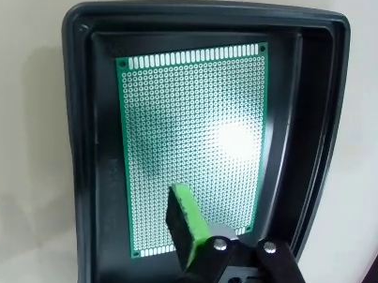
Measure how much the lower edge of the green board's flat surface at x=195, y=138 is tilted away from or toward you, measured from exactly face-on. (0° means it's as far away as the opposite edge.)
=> 25° away from me.
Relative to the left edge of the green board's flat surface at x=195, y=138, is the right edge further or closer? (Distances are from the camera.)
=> Further.
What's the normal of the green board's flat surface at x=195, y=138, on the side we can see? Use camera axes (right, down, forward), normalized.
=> (0.35, 0.40, -0.85)
